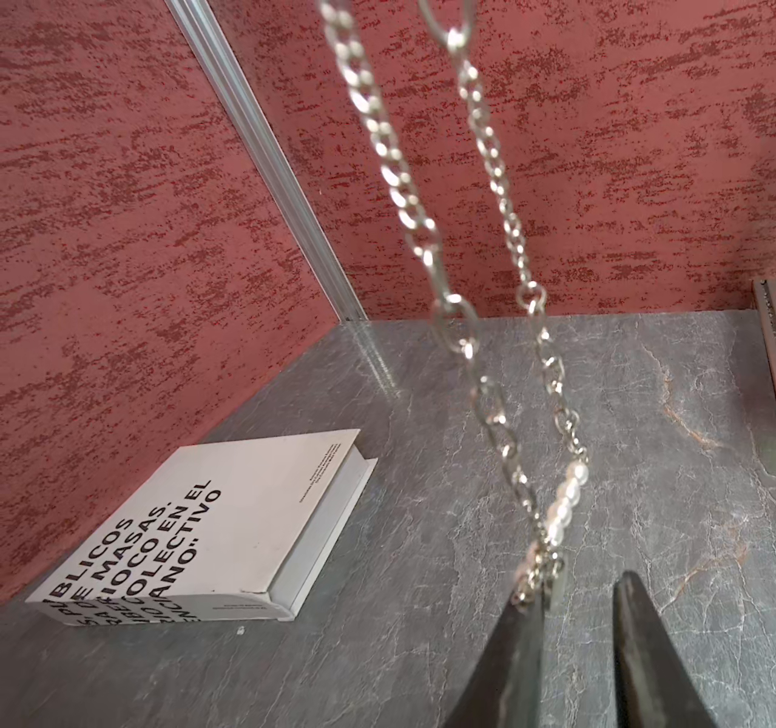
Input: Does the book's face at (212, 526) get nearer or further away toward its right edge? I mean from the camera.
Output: nearer
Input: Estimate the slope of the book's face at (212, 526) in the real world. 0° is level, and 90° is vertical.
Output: 1°
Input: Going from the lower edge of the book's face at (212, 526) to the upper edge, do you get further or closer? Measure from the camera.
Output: further
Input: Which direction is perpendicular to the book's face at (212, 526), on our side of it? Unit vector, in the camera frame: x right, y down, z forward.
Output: (-0.41, -0.78, -0.47)
